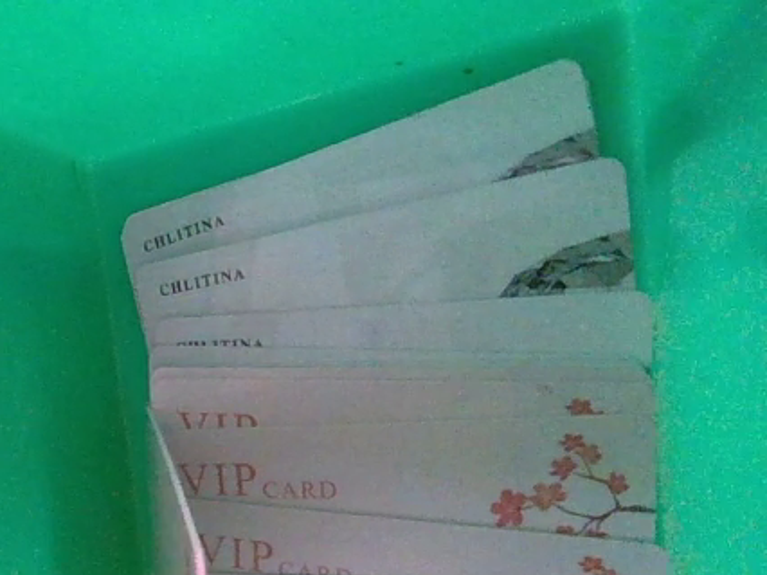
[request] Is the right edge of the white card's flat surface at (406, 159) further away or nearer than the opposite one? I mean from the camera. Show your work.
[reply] Normal (right, down, forward): (-0.22, -0.07, -0.97)
Result: nearer
